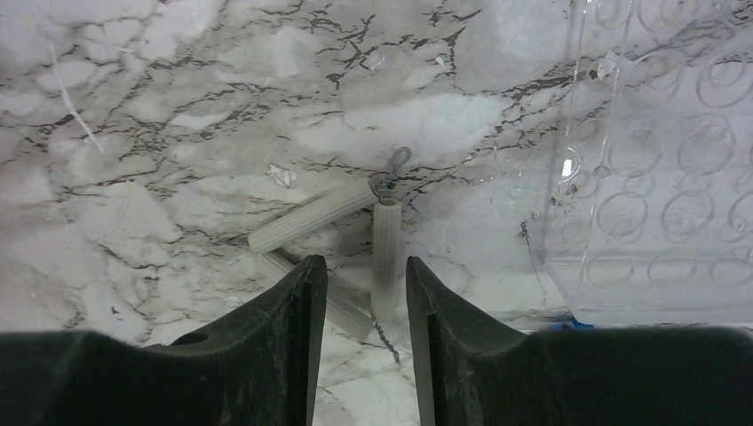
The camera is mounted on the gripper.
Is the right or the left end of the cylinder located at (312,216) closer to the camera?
the right end

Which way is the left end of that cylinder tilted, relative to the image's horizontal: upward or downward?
downward

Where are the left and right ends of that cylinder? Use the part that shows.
(250,248) and (371,186)

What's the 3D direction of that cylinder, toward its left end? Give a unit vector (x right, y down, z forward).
(-0.89, 0.44, 0.15)

